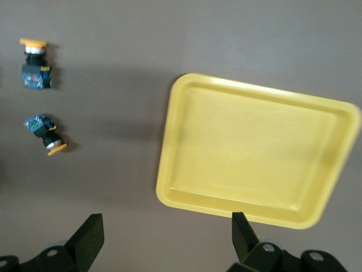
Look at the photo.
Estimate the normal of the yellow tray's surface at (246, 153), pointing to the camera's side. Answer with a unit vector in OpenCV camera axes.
(-0.06, 0.30, -0.95)
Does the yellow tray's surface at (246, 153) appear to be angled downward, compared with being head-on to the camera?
yes
